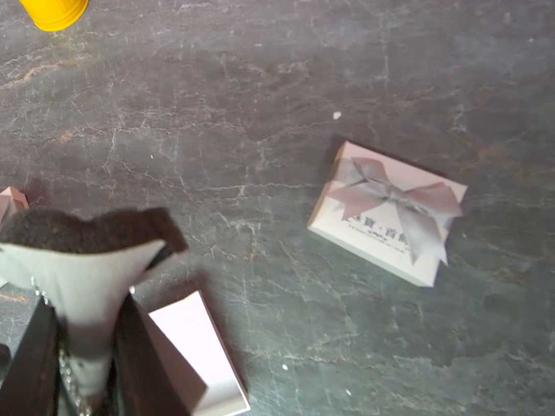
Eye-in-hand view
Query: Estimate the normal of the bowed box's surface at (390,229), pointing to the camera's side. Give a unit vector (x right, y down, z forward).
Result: (0.06, -0.08, -0.99)
